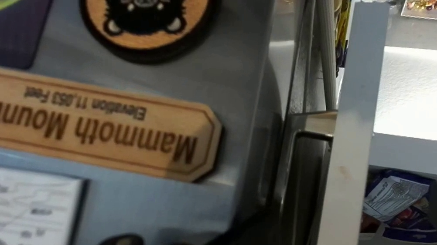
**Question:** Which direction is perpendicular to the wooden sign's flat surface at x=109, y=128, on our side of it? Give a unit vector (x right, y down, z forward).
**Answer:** x=-0.21, y=-0.25, z=-0.94

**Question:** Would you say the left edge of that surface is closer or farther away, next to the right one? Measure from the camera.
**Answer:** Farther away.

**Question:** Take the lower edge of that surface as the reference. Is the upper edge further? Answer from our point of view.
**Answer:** Yep.

